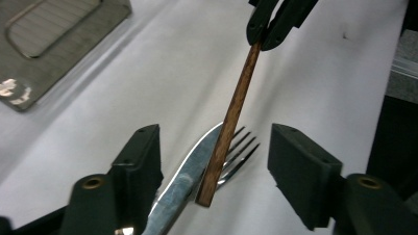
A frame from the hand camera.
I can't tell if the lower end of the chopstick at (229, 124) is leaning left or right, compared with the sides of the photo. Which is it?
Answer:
Left
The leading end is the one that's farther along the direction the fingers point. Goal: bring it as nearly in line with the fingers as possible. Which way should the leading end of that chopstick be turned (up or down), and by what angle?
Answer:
Turn it 44 degrees down
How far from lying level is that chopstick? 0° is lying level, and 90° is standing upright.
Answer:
2 degrees
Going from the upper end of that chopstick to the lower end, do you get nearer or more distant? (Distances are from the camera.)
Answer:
Nearer
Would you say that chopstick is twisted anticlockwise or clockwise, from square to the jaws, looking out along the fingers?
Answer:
Clockwise
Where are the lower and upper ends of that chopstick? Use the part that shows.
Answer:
(201, 205) and (258, 41)
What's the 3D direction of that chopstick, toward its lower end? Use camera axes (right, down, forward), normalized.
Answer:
x=-0.33, y=0.81, z=-0.49
